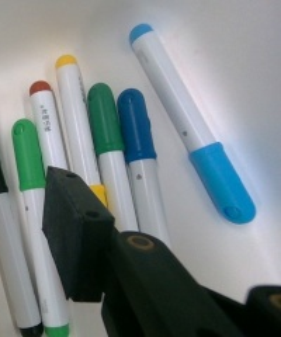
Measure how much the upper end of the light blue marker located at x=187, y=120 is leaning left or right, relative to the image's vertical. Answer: 29° left
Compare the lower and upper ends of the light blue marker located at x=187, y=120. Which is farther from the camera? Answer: The upper end
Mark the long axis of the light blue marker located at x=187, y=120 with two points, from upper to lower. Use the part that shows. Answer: x=135, y=26 and x=244, y=223
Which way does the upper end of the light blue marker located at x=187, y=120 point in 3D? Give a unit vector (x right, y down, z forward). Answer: x=-0.39, y=-0.92, z=0.08
